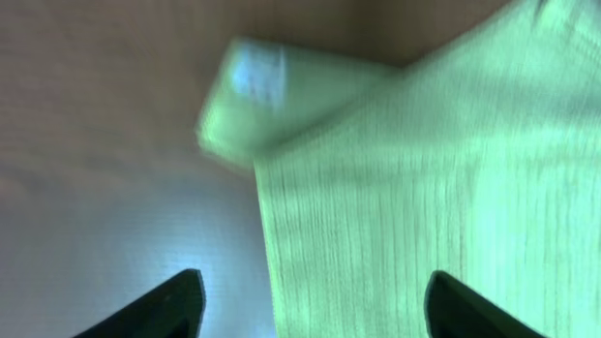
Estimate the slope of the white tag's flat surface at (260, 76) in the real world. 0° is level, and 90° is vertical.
0°
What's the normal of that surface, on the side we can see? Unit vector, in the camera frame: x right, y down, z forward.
[0.10, 0.08, -0.99]
